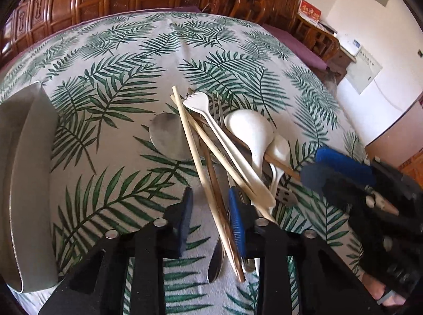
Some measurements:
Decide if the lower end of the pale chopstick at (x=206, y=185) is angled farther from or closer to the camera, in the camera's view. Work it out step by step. Ends: lower (x=243, y=281); upper (x=173, y=86)
Axis, upper to lower (right, down, forward): x=0.34, y=0.90, z=-0.28
Result: Closer
